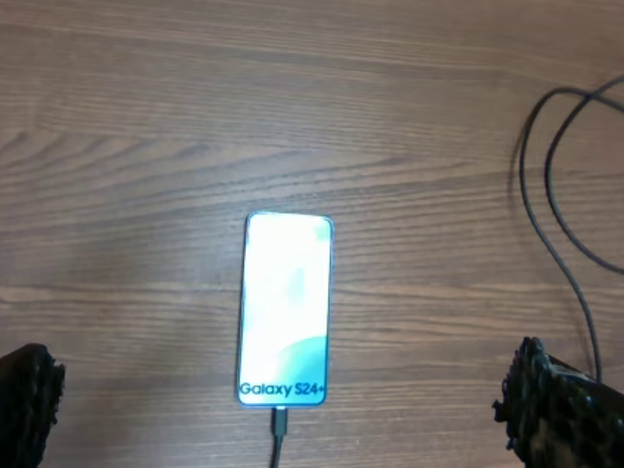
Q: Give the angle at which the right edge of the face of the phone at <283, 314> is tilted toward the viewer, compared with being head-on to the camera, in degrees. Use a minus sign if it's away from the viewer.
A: -11
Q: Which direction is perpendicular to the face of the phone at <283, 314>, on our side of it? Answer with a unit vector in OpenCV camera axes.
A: [0.24, -0.09, -0.97]
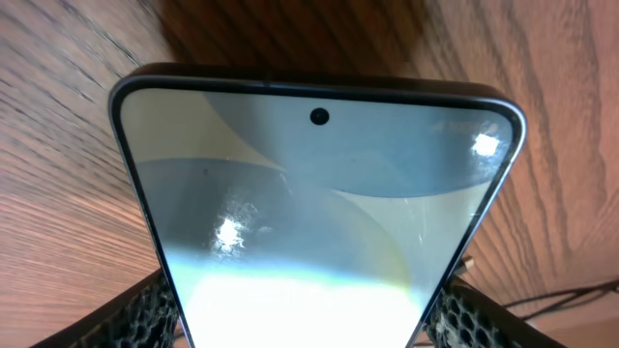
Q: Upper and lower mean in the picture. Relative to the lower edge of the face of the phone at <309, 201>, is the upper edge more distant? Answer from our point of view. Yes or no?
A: no
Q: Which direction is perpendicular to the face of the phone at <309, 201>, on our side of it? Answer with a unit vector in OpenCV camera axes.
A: [-0.02, 0.55, -0.84]
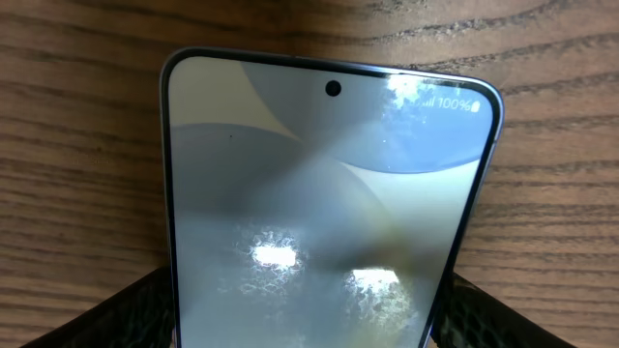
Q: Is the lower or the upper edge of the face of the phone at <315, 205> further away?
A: lower
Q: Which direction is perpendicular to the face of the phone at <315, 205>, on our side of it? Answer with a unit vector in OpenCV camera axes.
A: [-0.02, 0.37, -0.93]
